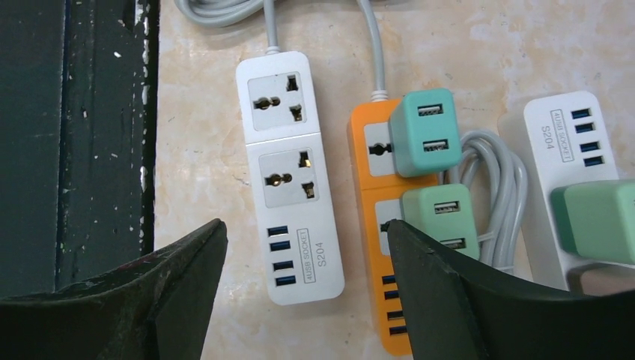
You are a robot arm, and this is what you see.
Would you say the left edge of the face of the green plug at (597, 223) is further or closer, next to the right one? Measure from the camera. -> Further
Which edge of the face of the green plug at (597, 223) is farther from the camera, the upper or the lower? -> Lower
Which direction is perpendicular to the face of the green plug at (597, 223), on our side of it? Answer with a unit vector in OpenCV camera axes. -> [-0.99, 0.16, -0.06]
